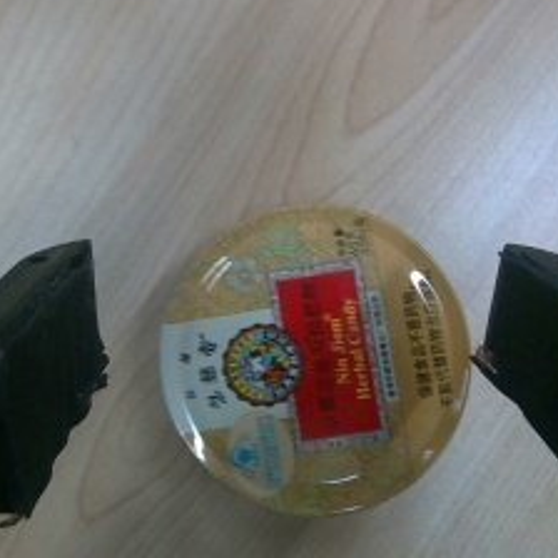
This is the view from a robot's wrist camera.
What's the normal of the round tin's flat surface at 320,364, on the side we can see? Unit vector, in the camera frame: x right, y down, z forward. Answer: x=0.00, y=-0.06, z=-1.00
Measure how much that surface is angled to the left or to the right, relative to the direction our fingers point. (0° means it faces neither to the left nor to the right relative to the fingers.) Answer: Left by 4 deg
